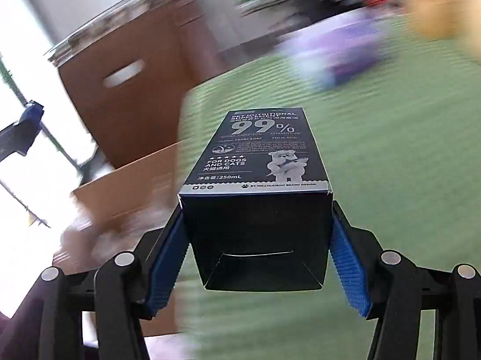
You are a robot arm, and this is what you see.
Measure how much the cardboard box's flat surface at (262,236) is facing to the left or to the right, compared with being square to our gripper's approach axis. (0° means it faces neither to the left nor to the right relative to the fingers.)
To the left by 3°.
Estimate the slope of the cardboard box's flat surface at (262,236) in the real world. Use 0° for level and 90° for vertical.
64°.
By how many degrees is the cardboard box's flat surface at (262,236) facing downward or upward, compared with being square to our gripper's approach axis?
Downward by 1°.
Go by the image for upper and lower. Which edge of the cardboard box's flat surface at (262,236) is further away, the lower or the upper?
The lower edge.
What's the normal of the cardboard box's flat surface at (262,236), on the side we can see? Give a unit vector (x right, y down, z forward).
(-0.12, 0.42, -0.90)
